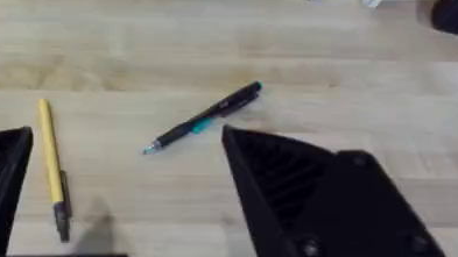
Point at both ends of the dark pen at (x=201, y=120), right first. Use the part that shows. (x=262, y=86) and (x=142, y=152)
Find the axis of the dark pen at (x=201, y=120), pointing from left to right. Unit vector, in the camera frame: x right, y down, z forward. x=0.77, y=-0.46, z=0.44
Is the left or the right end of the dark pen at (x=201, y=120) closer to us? left
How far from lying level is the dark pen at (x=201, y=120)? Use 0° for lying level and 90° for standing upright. 0°
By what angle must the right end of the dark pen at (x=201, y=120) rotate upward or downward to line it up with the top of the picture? turn it 29° down
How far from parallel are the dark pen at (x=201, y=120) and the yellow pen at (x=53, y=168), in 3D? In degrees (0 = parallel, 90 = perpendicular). 73°
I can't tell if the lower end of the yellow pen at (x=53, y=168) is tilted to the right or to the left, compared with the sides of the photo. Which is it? right
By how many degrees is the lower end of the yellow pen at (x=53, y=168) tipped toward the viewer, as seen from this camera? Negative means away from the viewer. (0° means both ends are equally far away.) 23
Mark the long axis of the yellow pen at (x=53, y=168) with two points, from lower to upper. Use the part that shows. (x=66, y=241) and (x=41, y=99)
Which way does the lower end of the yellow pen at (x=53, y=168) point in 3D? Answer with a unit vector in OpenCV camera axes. x=0.35, y=0.87, z=-0.36
